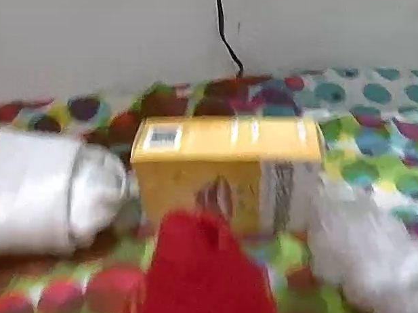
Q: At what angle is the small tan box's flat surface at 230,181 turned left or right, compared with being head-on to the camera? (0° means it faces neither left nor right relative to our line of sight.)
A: left by 5 degrees
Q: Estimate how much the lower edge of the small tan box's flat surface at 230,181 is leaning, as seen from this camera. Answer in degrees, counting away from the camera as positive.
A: 41
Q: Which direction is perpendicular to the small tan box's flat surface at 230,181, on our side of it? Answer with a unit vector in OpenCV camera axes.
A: x=-0.10, y=0.60, z=-0.79
